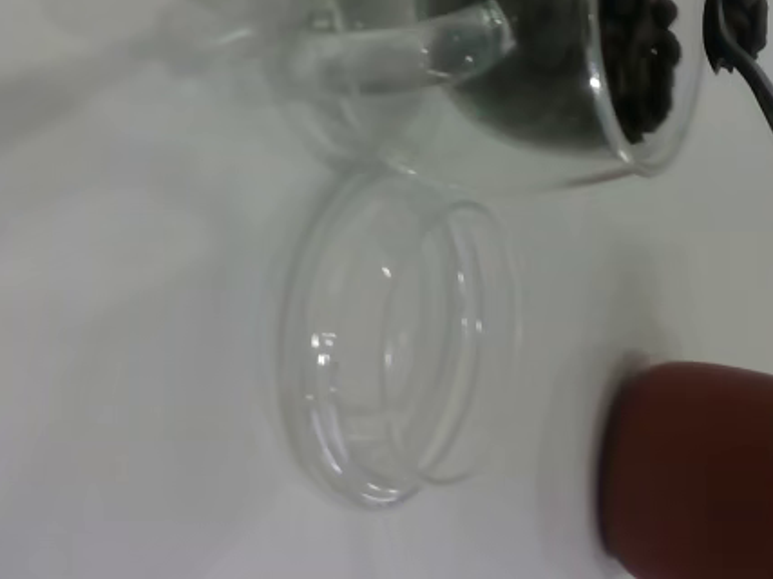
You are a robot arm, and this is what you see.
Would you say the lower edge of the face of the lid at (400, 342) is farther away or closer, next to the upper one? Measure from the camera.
farther away
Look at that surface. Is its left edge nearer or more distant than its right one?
nearer
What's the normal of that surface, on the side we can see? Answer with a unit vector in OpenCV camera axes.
[0.84, 0.09, -0.53]
